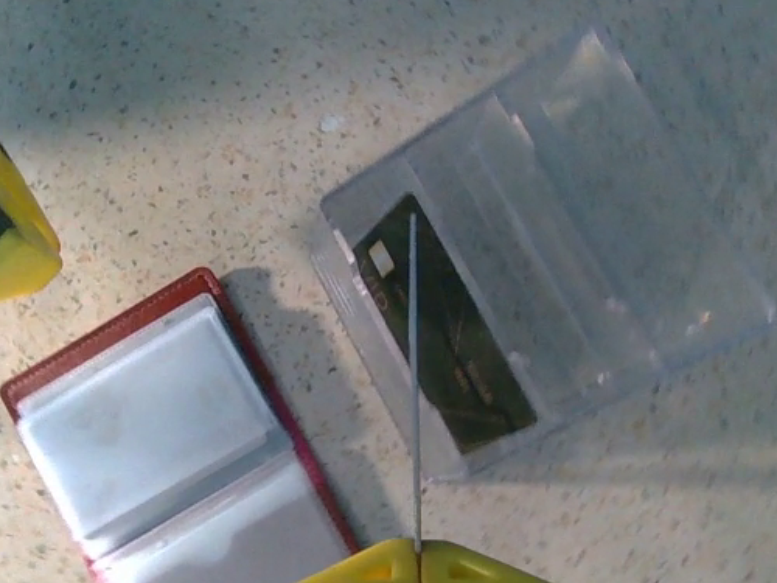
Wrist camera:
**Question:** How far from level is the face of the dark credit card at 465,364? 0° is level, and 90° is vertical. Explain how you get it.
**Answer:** Normal (right, down, forward): [-0.49, 0.11, -0.87]
Up: [-0.14, -0.15, -0.98]
Result: 26 degrees

